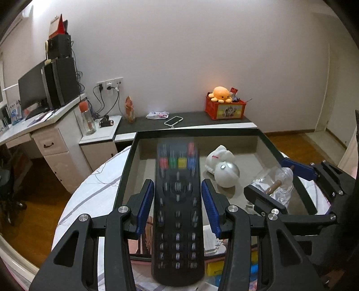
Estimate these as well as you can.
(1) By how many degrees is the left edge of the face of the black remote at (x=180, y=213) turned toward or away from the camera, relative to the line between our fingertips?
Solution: 2 deg away
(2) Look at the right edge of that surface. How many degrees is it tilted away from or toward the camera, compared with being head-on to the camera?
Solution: 1 deg away
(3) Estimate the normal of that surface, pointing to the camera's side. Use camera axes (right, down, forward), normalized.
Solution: (0.01, -0.51, -0.86)
